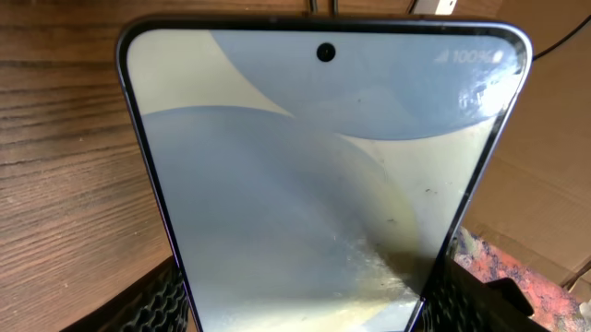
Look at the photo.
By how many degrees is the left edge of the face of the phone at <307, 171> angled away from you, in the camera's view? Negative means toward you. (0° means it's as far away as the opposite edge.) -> -2
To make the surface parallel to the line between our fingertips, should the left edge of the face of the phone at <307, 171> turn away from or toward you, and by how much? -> 0 degrees
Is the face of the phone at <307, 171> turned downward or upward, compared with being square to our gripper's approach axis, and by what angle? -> down by 6 degrees
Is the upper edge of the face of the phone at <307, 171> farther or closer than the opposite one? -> closer
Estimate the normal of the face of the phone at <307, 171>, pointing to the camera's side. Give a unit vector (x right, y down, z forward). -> x=0.00, y=0.53, z=-0.85
